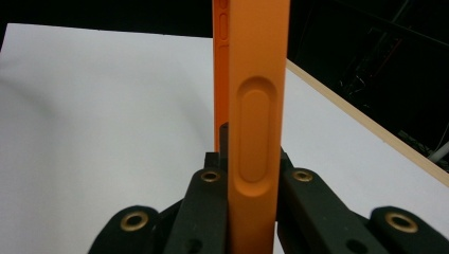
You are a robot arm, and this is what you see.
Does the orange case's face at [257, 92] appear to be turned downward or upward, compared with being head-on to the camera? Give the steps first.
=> Normal (right, down, forward): [-0.07, 0.30, -0.95]
Result: Downward
